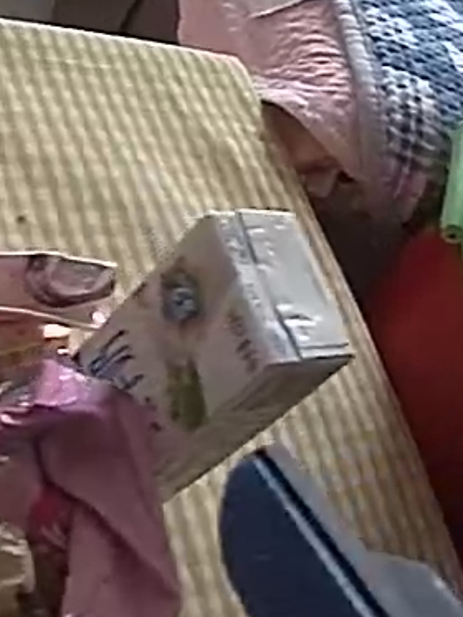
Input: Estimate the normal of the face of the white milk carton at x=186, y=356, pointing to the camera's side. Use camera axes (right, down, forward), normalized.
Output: x=-0.73, y=0.02, z=-0.68
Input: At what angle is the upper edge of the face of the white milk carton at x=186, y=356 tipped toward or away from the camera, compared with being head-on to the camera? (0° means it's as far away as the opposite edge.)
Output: 4° toward
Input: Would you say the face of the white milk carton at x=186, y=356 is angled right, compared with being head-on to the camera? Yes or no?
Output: no
